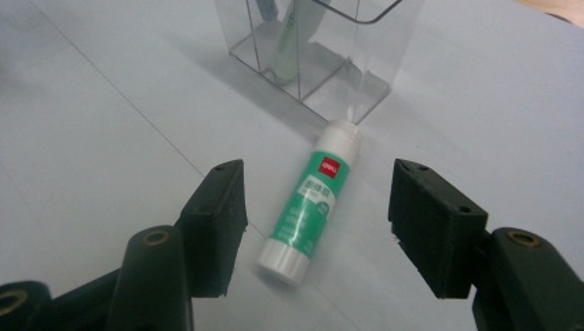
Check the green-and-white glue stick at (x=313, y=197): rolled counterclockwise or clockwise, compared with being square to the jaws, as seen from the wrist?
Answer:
Clockwise
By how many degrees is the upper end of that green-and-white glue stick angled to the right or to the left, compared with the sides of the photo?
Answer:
To the right by 26°
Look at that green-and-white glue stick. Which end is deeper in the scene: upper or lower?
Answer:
The upper end
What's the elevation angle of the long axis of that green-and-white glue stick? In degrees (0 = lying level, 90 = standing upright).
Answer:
0°
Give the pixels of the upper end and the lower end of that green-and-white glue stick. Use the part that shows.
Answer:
(x=351, y=120) and (x=274, y=277)
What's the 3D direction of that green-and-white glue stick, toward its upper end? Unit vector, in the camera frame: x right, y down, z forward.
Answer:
[0.45, -0.80, 0.40]
